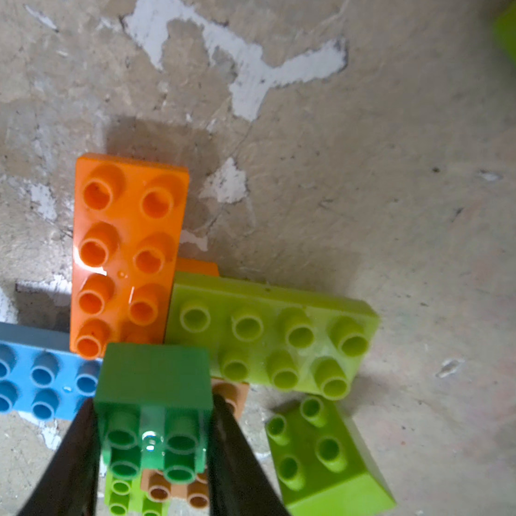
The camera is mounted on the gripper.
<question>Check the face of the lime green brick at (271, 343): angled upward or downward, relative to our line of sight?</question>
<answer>downward</answer>
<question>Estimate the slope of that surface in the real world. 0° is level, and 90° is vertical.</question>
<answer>6°</answer>
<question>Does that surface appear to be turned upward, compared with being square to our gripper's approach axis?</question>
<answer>yep</answer>
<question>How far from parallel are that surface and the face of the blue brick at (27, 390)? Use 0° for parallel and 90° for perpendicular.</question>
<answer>4°</answer>
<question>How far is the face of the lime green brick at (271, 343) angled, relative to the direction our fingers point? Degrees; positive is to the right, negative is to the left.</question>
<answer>-1</answer>
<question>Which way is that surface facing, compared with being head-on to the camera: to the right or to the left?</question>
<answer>to the right</answer>
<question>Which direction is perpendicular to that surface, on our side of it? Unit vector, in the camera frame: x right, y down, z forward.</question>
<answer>[0.28, 0.36, -0.89]</answer>
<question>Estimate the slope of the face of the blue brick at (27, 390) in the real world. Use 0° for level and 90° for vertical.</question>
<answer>3°</answer>
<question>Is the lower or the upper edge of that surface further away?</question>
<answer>the lower edge</answer>
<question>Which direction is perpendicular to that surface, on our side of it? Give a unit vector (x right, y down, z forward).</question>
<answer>[0.21, 0.40, -0.89]</answer>
